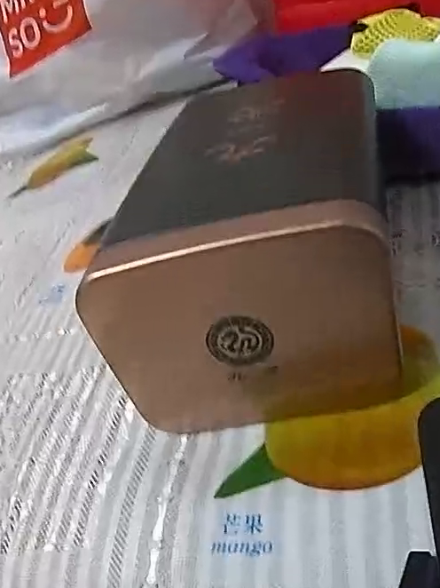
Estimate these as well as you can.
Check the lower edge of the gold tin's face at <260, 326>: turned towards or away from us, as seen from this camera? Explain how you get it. Normal (right, down, forward): [-0.14, 0.59, -0.79]
Result: Away.
